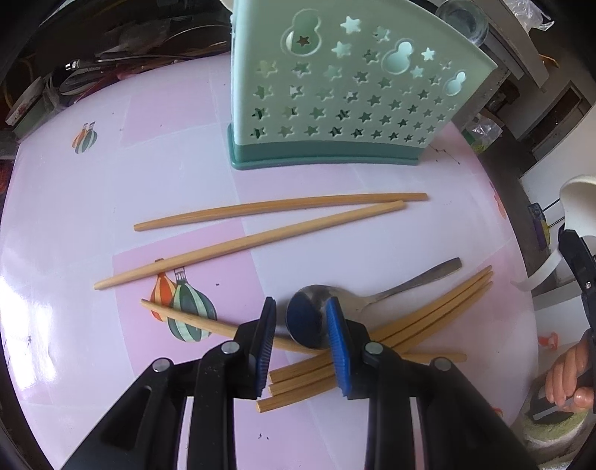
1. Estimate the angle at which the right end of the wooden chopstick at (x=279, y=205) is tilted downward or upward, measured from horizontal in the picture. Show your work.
Ends: right (x=427, y=196); left (x=133, y=228)
Result: Up by 6 degrees.
